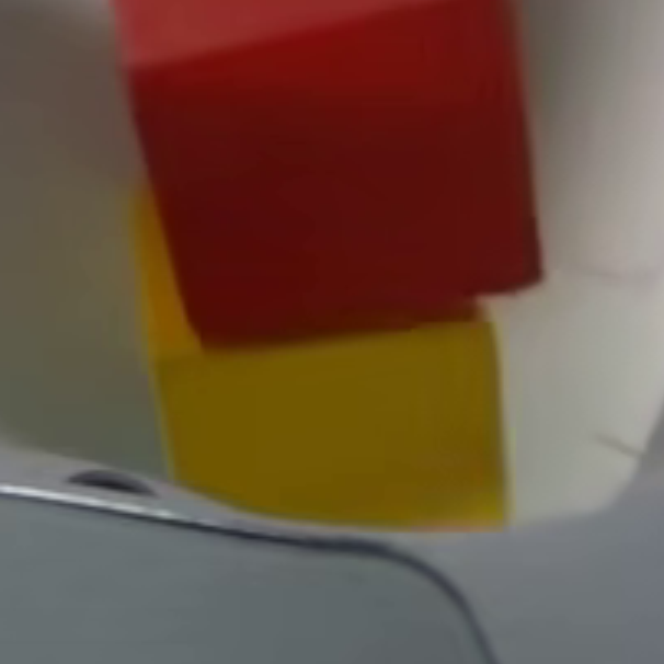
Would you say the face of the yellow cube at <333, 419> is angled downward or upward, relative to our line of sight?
Downward.
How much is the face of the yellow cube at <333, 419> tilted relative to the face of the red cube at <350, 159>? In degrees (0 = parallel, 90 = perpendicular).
2°.
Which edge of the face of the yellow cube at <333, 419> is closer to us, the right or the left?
The left edge.
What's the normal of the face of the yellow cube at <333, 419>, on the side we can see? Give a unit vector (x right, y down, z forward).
(0.22, 0.54, -0.81)
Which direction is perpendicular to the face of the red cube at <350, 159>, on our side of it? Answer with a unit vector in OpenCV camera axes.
(0.19, 0.54, -0.82)
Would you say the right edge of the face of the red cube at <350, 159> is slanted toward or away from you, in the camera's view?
Away from me.
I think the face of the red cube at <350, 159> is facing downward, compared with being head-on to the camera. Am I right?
Yes.
